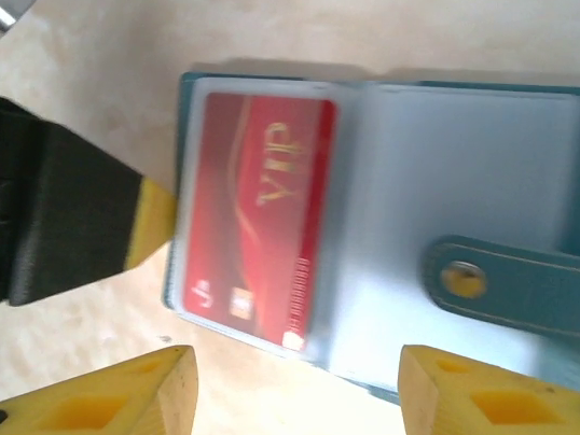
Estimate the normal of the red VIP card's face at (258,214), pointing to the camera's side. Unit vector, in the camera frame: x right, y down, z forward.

x=-0.47, y=0.06, z=-0.88

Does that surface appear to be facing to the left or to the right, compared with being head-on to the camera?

Left

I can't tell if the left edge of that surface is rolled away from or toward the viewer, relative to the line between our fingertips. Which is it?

Away

